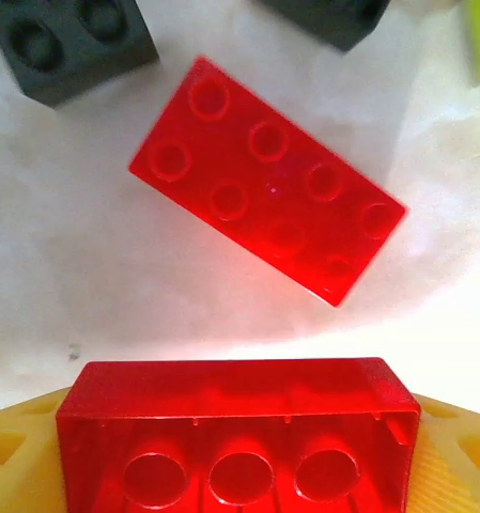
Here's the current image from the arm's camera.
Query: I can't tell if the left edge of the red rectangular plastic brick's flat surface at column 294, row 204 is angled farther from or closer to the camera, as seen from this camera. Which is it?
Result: Closer
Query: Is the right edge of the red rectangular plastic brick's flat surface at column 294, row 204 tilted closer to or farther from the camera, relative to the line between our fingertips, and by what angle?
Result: 5 deg farther
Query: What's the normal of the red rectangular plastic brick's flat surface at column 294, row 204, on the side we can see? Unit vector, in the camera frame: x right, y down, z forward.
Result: (0.08, 0.16, -0.98)
